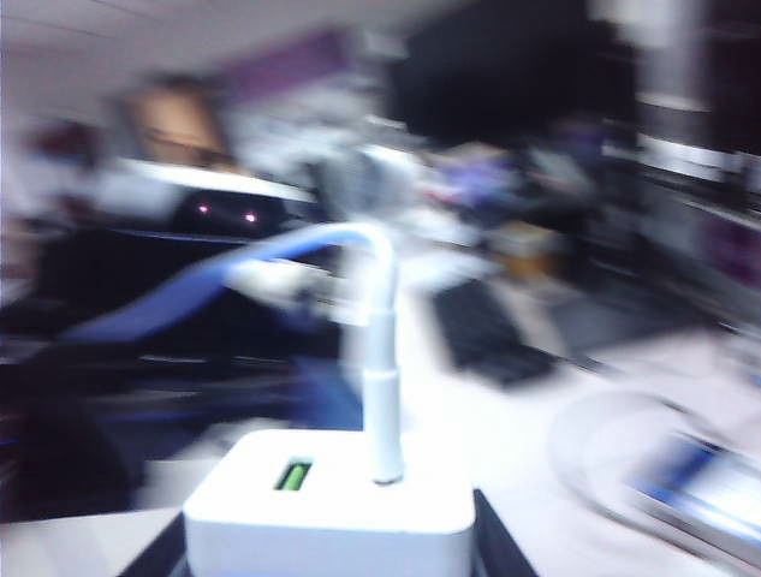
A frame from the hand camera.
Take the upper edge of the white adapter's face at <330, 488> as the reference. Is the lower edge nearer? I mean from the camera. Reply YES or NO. YES
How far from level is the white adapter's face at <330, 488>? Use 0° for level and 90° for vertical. 17 degrees
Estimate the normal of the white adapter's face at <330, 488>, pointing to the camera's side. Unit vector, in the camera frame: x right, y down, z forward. (-0.02, -0.96, -0.28)
